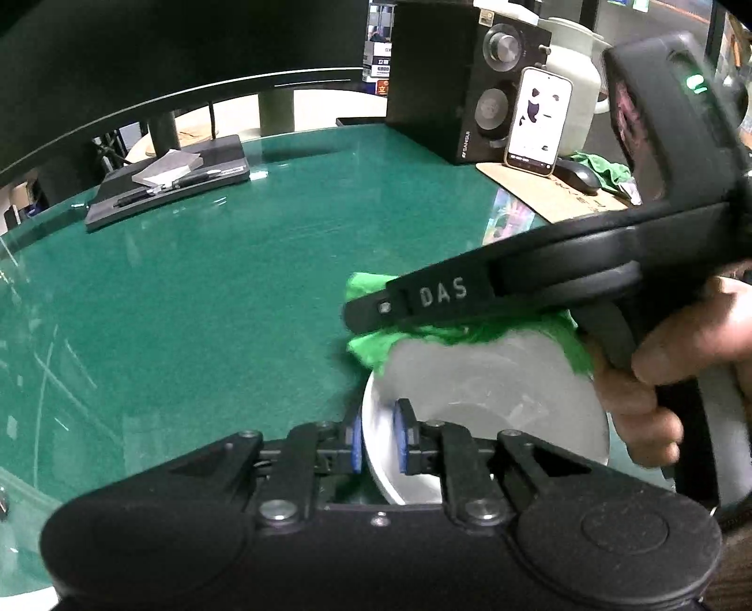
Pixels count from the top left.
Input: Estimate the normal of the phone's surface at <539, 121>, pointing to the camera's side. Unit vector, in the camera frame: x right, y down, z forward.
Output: [-0.17, 0.62, -0.77]
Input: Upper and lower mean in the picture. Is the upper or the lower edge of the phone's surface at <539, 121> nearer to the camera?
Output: upper
